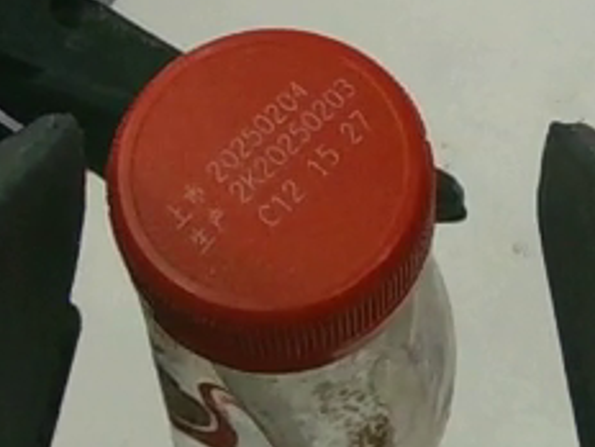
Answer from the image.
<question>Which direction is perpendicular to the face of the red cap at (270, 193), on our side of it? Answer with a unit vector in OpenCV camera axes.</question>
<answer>(-0.08, -0.31, -0.95)</answer>
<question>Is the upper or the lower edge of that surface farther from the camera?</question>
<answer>upper</answer>
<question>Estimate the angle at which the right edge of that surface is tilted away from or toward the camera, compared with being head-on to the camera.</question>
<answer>6° toward</answer>
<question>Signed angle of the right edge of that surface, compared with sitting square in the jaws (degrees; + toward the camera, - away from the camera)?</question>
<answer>3</answer>
